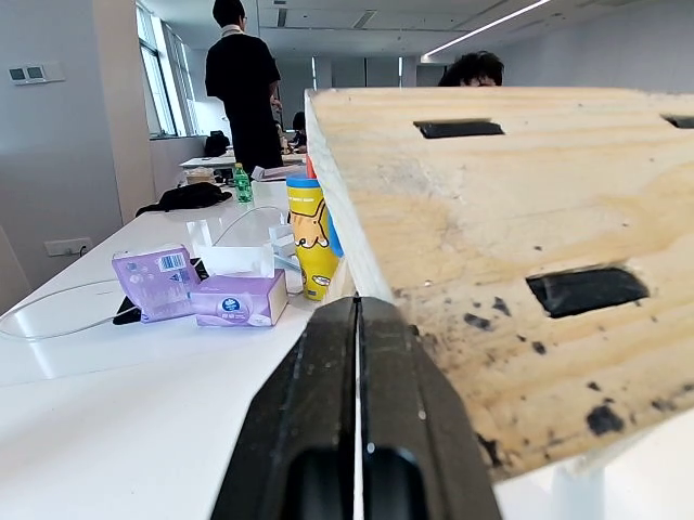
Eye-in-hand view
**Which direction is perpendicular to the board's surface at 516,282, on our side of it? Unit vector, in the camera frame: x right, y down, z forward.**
x=0.10, y=-0.62, z=-0.78

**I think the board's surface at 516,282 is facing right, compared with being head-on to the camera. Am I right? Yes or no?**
Yes.

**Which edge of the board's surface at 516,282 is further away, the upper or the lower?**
Upper.

